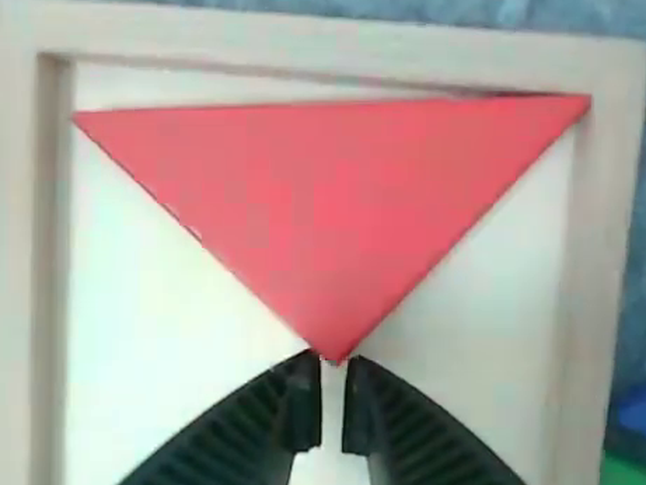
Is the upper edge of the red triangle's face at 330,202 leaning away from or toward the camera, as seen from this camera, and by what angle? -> 0 degrees
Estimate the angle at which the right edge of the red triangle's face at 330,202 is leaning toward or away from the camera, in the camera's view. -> Toward by 3 degrees
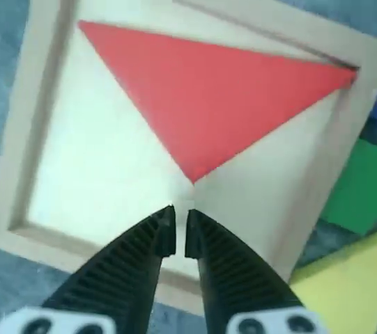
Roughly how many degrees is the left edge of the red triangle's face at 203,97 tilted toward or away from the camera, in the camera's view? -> 0 degrees
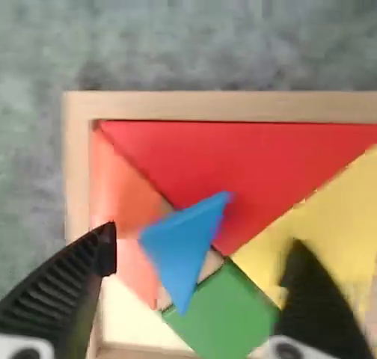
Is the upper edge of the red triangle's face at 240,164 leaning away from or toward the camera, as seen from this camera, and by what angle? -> Toward by 12 degrees
